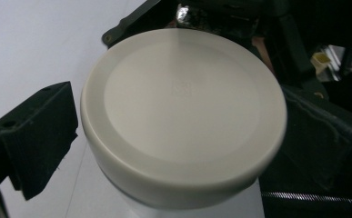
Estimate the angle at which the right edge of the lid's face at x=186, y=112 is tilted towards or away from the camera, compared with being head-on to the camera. 8° away
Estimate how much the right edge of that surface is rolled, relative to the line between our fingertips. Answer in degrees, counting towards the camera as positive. 0
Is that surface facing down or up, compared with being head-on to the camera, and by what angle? 30° up
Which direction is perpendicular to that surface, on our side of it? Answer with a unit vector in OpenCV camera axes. (0.07, -0.51, -0.86)
